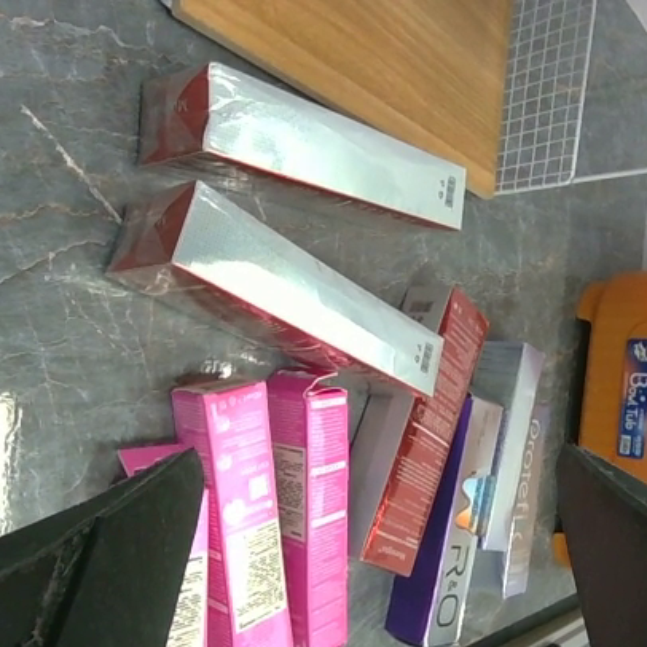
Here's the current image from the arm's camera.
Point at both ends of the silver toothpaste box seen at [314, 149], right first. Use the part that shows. [469, 200] and [142, 93]
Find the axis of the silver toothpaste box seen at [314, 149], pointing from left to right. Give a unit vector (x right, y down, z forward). x=0.73, y=0.04, z=0.68
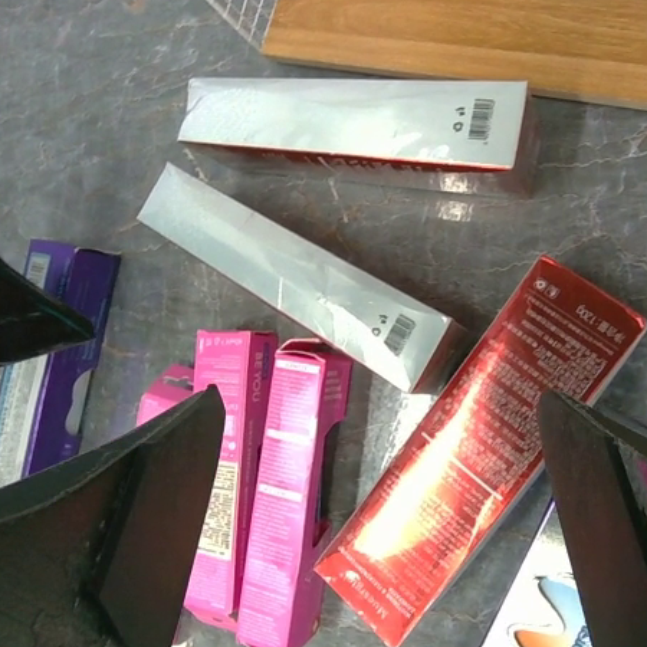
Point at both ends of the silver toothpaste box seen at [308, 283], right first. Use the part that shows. [450, 371] and [153, 187]
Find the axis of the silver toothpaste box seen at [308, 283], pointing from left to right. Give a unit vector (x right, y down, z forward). x=0.75, y=0.49, z=-0.44
